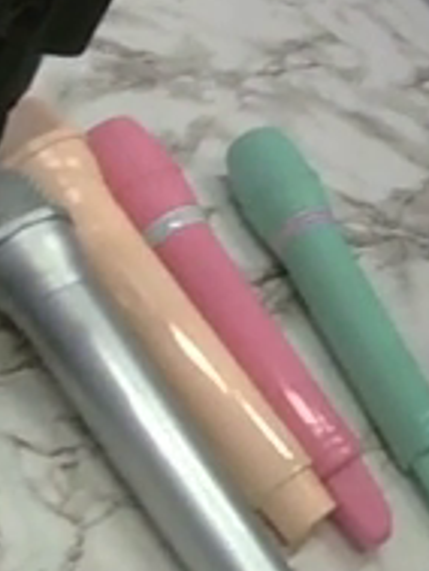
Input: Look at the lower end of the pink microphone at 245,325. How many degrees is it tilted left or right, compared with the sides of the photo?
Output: 35° right
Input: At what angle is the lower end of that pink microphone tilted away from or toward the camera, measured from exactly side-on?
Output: 15° toward
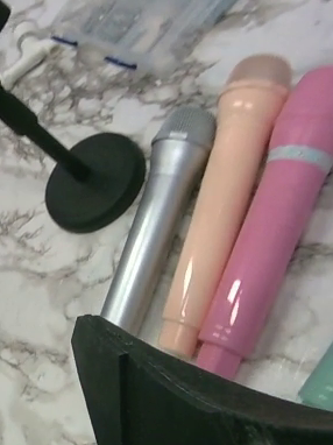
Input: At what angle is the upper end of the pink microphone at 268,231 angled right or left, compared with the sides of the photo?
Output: 19° right
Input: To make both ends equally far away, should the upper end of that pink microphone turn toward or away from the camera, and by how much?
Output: Turn it 19° toward the camera
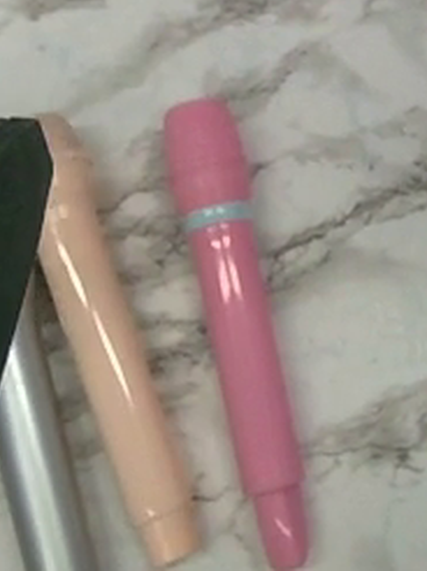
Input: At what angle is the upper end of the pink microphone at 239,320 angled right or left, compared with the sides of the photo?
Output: 11° left
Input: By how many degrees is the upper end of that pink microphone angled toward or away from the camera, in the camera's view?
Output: 3° away
